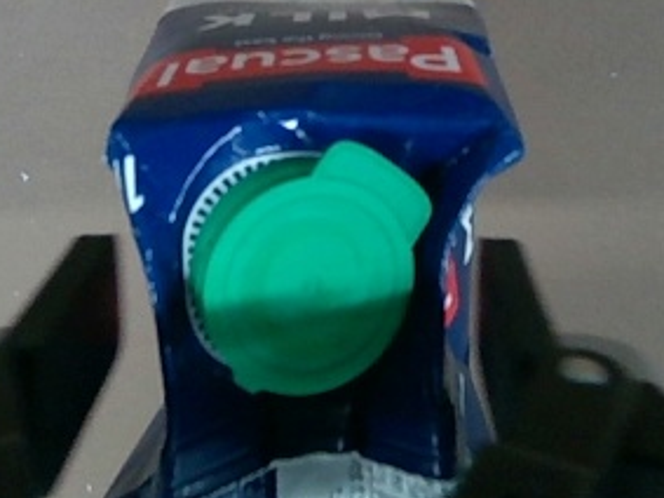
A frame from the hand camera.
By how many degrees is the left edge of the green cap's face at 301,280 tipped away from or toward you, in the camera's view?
1° toward
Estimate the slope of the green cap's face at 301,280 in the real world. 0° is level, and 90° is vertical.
8°
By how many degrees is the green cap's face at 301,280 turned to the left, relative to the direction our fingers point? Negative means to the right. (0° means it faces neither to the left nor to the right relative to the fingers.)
-4
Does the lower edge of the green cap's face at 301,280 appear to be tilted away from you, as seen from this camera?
Yes
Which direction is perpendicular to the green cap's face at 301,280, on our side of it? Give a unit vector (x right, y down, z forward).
x=0.05, y=0.33, z=-0.94
